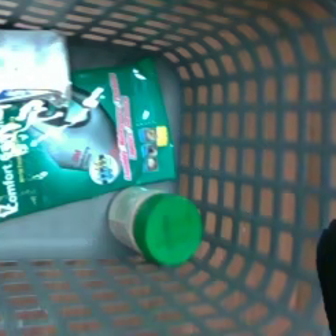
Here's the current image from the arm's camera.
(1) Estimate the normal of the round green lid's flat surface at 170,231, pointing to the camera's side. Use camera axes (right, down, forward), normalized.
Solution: (0.52, -0.06, -0.85)
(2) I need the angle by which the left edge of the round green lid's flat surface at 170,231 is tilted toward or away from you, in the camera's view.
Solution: 32° toward me.
